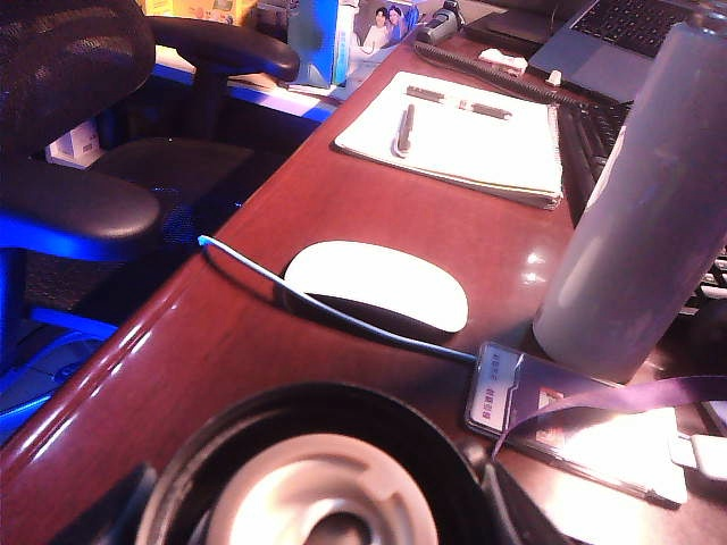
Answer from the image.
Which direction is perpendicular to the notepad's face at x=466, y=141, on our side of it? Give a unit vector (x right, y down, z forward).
[0.15, -0.79, -0.59]

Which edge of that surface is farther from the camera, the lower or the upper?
The upper edge

